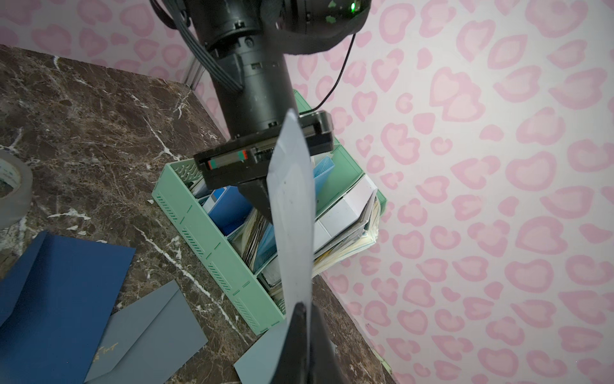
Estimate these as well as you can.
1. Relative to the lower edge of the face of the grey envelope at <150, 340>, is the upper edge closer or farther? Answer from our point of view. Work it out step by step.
Normal (right, down, forward): (0.66, -0.57, -0.49)
Result: farther
